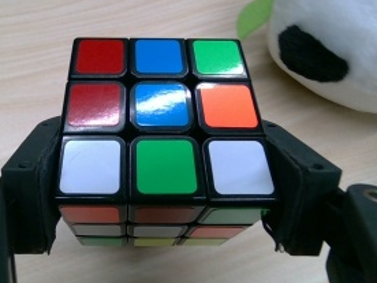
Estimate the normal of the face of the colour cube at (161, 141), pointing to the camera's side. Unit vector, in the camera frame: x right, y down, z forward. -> [0.18, -0.42, -0.89]
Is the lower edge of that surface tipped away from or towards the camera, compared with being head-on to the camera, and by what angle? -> towards by 25 degrees
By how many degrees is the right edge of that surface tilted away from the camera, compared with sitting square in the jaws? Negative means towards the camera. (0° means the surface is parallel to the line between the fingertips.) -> 1
